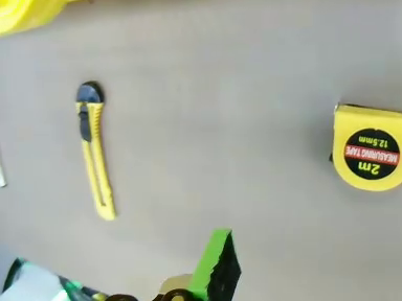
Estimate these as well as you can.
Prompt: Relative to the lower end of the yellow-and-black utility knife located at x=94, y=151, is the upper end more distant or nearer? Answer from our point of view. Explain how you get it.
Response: Ends: upper x=86, y=82; lower x=108, y=220
Axis, lower to upper (right, down, forward): x=-0.06, y=-0.93, z=-0.37
Result: Nearer.

